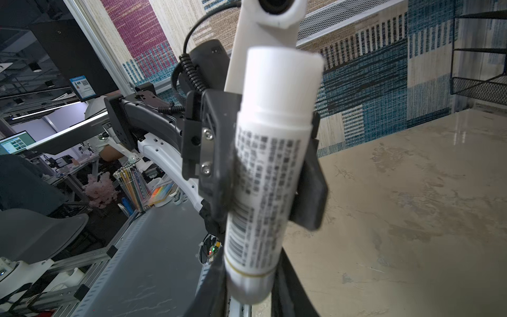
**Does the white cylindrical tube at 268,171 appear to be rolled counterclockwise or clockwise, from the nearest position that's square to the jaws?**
CW.

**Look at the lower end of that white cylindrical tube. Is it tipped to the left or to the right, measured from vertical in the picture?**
Left.

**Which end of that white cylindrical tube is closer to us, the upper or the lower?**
Upper.

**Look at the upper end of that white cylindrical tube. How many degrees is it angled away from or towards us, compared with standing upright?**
Away by 3 degrees.

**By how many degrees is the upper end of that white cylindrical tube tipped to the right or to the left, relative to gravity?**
Right by 30 degrees.

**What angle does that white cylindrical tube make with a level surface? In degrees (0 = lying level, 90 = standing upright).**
60 degrees.

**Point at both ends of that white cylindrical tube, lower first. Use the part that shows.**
245,303 and 289,48

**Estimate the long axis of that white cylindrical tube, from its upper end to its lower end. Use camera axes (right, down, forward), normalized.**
[-0.14, 0.94, 0.31]

